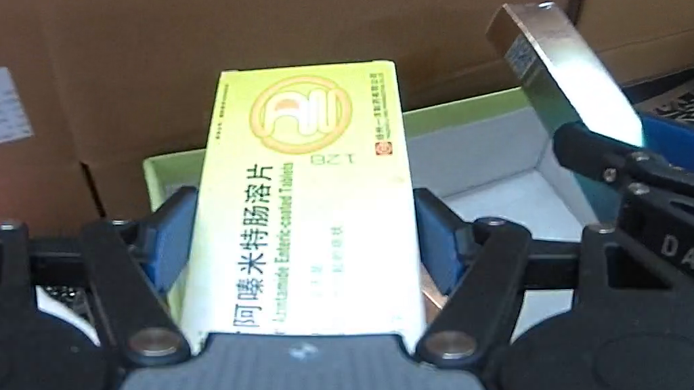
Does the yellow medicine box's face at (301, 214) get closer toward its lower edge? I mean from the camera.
yes

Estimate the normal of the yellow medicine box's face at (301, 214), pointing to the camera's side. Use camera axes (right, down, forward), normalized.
x=-0.03, y=-0.47, z=-0.88

